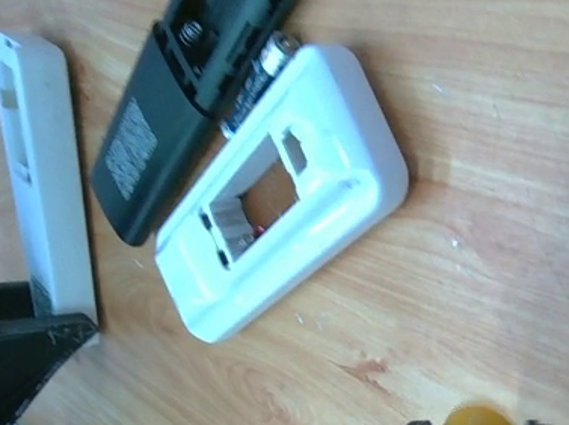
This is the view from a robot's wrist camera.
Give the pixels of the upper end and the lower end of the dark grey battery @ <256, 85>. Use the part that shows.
<289, 33> and <224, 136>
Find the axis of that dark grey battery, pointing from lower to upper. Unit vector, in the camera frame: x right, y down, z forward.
[0.44, -0.53, -0.73]
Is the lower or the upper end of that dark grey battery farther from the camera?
the lower end
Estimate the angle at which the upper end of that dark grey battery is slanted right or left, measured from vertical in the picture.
32° right
